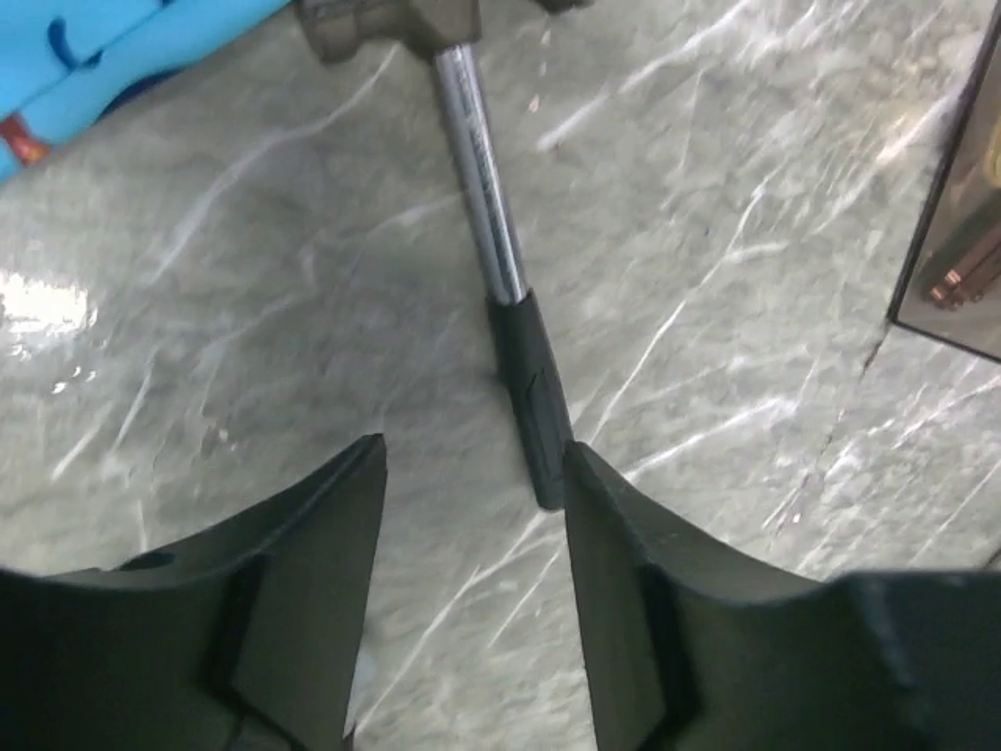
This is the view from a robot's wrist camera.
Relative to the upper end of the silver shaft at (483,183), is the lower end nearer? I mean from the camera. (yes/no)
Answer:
no
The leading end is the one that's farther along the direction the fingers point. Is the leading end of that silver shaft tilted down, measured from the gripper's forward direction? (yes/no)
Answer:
no
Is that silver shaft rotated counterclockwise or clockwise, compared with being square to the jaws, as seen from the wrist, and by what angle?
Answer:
counterclockwise by 14°
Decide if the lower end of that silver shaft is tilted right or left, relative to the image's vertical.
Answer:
right
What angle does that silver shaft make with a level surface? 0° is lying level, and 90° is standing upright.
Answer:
1°
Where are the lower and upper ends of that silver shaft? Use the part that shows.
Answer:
(512,304) and (449,48)
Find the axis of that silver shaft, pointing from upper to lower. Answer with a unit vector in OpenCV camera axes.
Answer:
(0.23, 0.82, 0.52)
